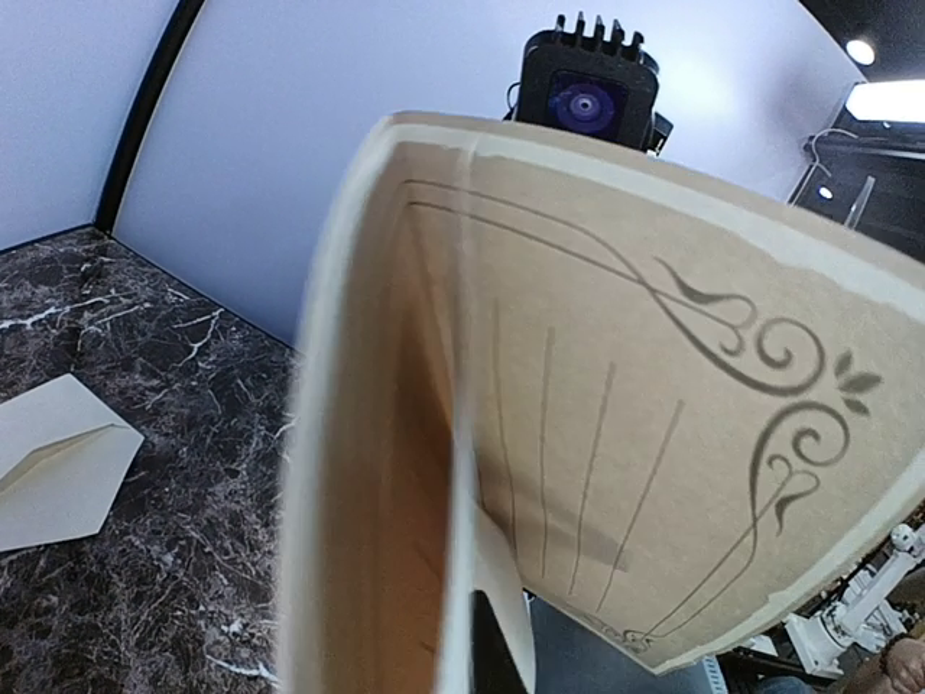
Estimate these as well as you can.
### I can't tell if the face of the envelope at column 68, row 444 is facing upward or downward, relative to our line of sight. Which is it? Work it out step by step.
Normal (right, down, forward): [0.44, -0.83, -0.35]
Result: Upward

